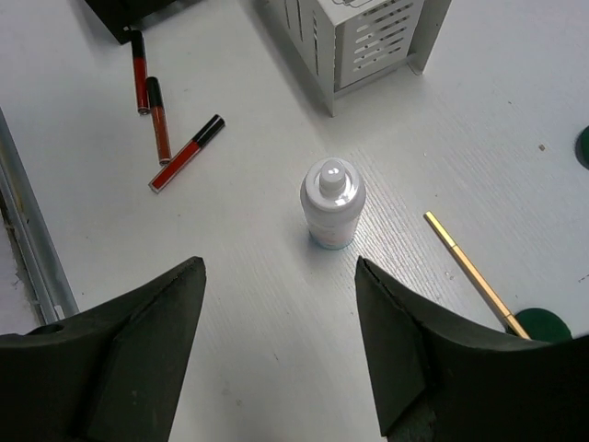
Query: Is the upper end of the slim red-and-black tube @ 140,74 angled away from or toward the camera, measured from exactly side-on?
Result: away
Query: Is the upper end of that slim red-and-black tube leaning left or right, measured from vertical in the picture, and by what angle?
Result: 5° left
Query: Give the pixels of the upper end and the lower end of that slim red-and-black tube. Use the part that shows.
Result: 136,30 and 143,114
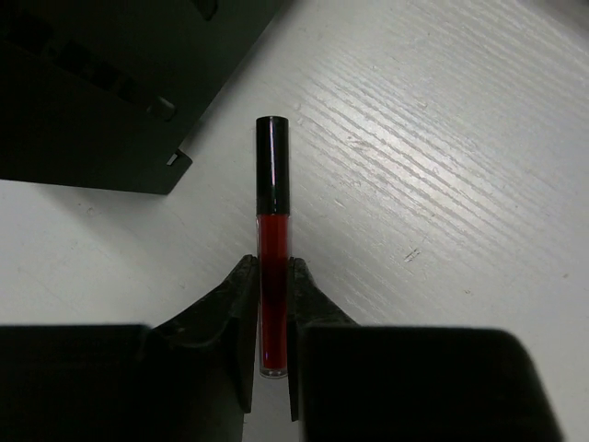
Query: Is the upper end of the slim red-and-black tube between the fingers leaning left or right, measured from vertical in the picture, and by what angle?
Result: 1° left
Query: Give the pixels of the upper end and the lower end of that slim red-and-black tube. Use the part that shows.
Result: 271,116 and 274,378
